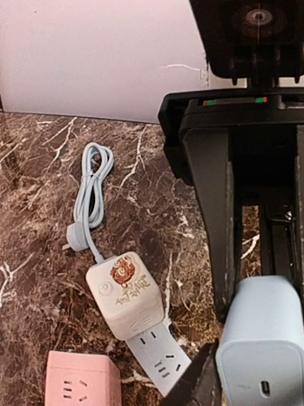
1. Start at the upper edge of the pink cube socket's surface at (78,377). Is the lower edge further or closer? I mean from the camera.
Closer
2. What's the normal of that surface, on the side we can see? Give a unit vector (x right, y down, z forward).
x=-0.04, y=-0.71, z=-0.70
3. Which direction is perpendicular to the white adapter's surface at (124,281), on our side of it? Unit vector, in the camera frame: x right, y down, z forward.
x=-0.06, y=-0.72, z=-0.70
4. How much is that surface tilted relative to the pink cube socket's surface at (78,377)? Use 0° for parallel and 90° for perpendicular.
1 deg
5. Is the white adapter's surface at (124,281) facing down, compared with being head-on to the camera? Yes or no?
No
